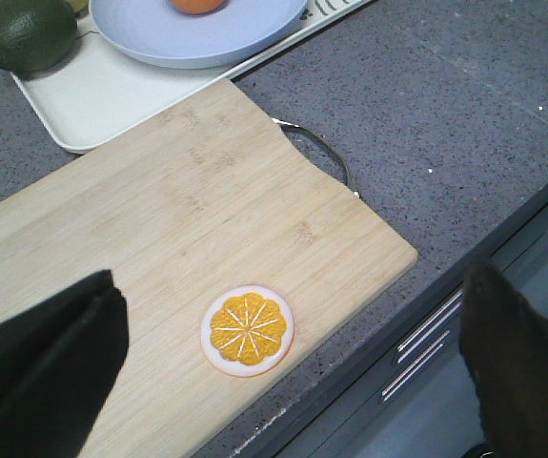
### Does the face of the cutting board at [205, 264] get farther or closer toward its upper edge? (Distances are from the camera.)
farther

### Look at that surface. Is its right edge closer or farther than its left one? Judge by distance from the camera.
closer

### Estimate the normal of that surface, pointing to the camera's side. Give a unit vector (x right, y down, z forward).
(-0.12, -0.52, -0.85)

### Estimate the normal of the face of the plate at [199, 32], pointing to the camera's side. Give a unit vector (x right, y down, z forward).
(-0.12, -0.51, -0.85)

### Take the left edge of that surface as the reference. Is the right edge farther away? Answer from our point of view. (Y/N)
N

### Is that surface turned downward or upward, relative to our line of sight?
upward

